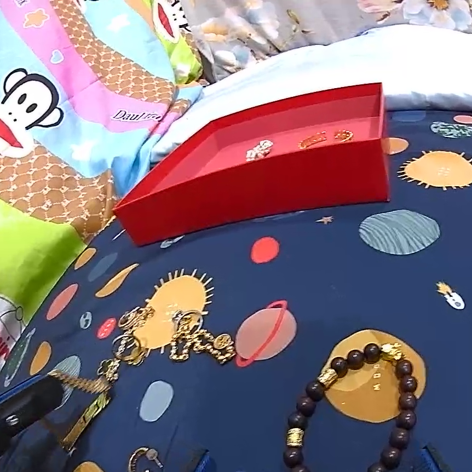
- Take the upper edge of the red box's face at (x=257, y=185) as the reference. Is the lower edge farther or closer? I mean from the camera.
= Farther.
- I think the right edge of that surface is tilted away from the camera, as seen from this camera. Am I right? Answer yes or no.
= No.
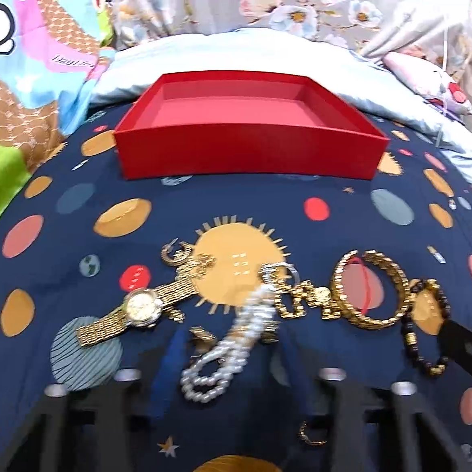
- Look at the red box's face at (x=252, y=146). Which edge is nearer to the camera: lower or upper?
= Upper.
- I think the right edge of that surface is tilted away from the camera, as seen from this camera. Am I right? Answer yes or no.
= Yes.
